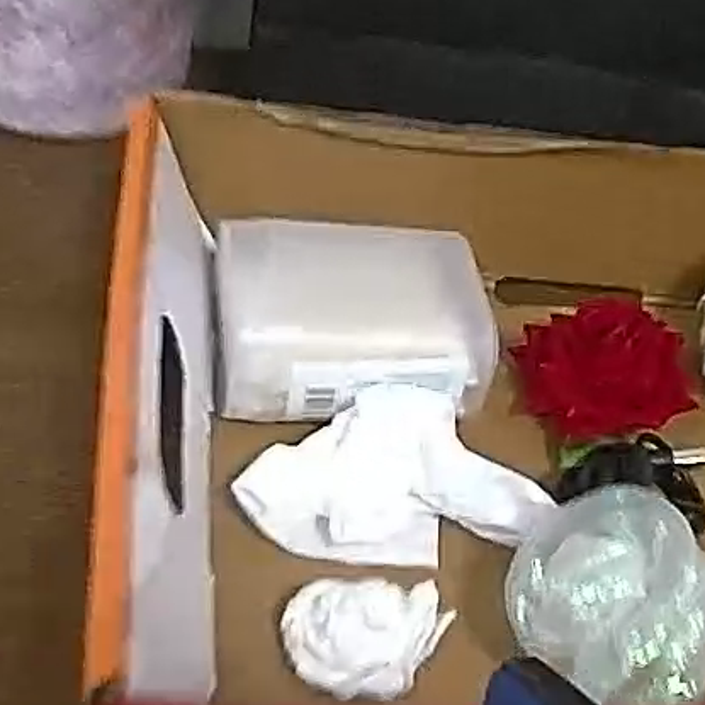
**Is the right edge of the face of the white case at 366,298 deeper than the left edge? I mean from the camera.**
Yes.

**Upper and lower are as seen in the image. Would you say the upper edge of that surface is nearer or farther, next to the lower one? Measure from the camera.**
Farther.

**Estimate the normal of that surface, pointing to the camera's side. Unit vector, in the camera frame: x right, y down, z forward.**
[0.16, -0.63, -0.76]

